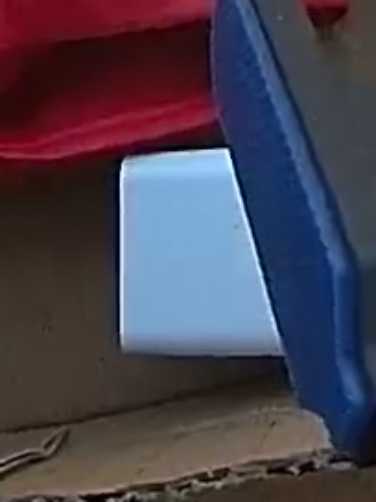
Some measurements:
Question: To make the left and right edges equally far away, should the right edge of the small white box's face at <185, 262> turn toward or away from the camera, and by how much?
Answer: Turn it away from the camera by 14 degrees

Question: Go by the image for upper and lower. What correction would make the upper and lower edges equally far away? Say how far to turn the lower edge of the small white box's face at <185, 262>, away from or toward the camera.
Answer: Turn it toward the camera by 4 degrees

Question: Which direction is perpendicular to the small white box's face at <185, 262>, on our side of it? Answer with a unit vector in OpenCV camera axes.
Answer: [-0.24, 0.05, -0.97]

